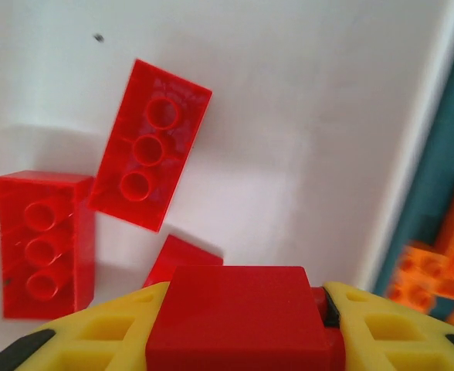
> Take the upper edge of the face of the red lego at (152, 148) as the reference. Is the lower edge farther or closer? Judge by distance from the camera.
Farther
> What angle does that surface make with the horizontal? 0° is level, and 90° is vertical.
7°
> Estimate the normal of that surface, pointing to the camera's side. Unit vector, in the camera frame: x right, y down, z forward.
[0.08, 0.26, -0.96]
